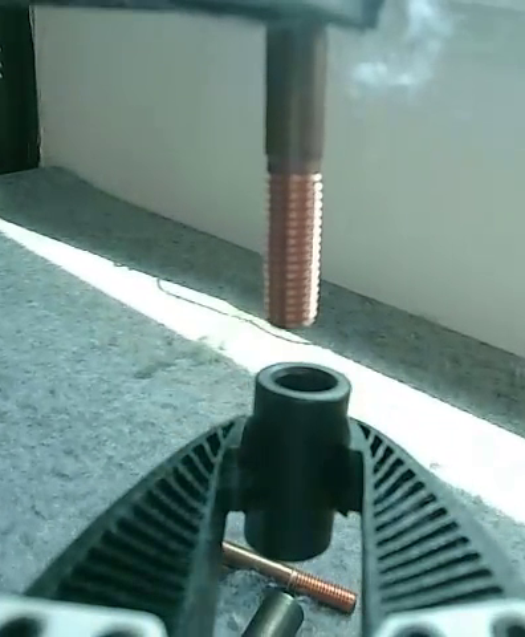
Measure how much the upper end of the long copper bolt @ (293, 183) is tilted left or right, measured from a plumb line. 6° left
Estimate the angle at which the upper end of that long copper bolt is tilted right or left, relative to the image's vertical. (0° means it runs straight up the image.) 1° right
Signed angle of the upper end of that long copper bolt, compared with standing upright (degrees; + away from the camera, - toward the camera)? 8
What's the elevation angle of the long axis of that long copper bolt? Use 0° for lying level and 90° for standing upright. 80°
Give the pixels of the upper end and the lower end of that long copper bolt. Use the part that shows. (296, 22) and (291, 327)
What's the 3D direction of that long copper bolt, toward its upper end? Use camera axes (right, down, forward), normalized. [0.00, -0.94, -0.34]
